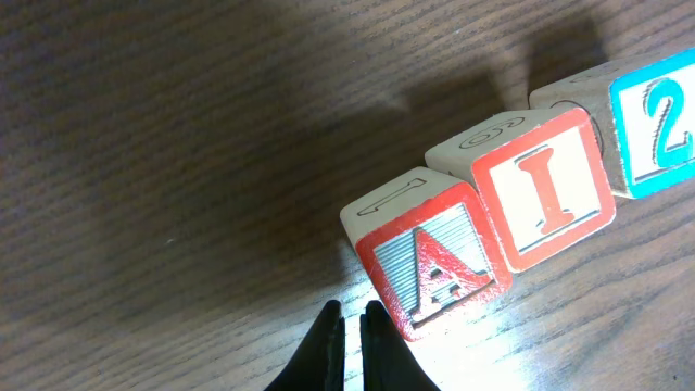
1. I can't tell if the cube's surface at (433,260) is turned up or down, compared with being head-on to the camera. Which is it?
down
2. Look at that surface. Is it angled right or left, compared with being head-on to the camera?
right
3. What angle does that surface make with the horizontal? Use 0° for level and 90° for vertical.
3 degrees
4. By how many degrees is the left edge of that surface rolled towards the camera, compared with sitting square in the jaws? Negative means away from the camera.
7
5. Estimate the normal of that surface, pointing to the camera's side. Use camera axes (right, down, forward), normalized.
x=0.11, y=0.14, z=-0.98
